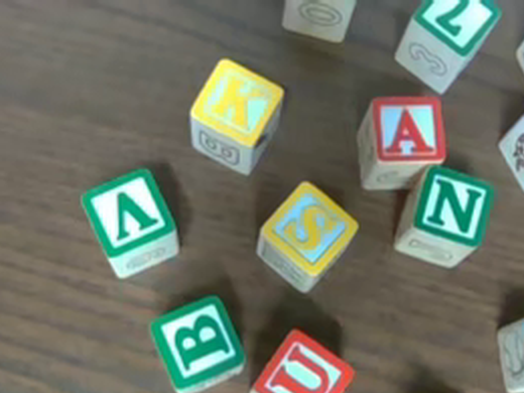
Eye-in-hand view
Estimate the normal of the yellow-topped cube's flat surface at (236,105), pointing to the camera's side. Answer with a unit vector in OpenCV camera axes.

(0.05, -0.36, -0.93)

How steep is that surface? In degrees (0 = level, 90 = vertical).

2 degrees

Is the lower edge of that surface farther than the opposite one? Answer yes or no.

No

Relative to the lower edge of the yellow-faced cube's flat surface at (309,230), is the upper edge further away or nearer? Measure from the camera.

Further away

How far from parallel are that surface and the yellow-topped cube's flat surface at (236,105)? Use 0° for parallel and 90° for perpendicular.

1 degree

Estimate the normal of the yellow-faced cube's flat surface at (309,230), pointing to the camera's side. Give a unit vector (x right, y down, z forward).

(0.03, -0.34, -0.94)

